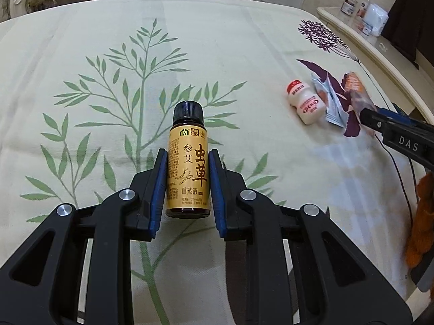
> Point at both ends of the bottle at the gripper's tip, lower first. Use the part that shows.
(188, 218) and (188, 100)
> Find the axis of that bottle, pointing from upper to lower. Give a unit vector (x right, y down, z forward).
[0.07, 0.91, -0.41]
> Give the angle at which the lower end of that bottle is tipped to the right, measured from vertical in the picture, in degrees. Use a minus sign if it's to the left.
0
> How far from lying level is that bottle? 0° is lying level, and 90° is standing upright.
0 degrees
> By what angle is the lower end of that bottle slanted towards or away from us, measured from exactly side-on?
towards us by 27 degrees
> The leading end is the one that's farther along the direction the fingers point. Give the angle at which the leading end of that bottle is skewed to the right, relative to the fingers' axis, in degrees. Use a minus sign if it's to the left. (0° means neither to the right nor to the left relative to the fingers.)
0
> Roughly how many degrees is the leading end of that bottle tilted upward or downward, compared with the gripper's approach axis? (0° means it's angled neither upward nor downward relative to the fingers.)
upward by 35 degrees
